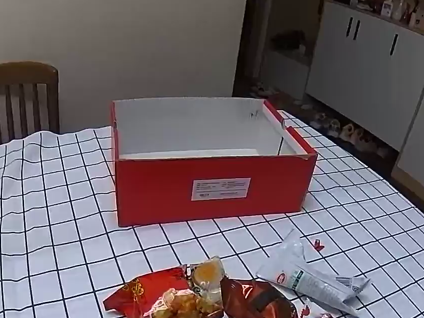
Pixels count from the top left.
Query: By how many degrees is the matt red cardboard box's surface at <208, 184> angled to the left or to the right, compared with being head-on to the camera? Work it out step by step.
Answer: Normal (right, down, forward): x=0.24, y=0.55, z=-0.80
Result: right by 17 degrees
